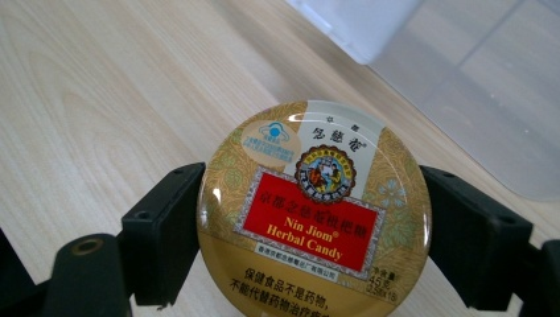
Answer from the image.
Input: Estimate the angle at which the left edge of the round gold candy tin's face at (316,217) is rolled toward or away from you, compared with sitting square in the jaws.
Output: 1° away from me
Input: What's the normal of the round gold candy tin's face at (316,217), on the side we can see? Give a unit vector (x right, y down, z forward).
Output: (-0.01, -0.21, -0.98)
